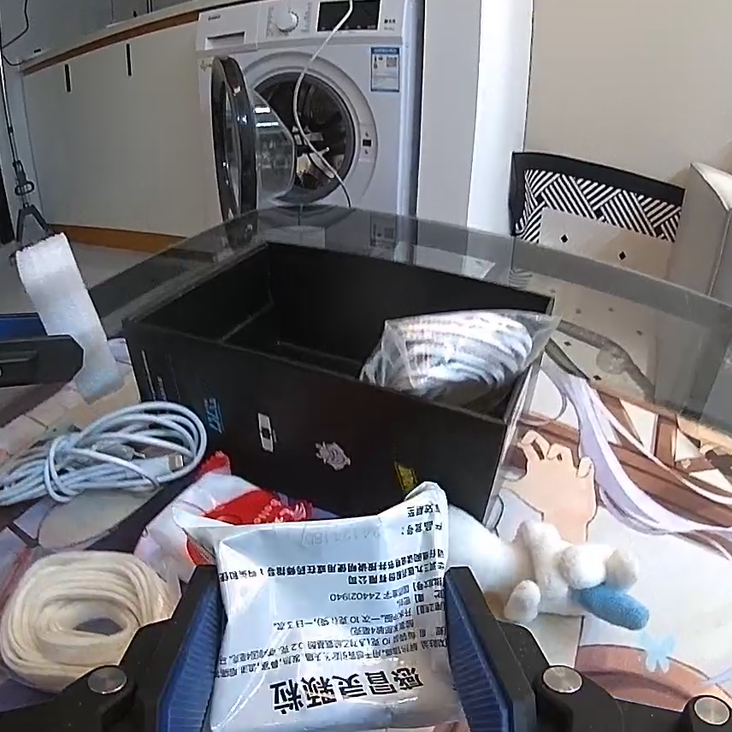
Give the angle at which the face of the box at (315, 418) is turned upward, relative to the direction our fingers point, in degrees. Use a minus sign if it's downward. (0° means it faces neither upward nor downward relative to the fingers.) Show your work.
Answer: Normal (right, down, forward): [-0.43, 0.45, -0.78]
Fingers: [-0.06, -0.09, 0.99]
Result: -26
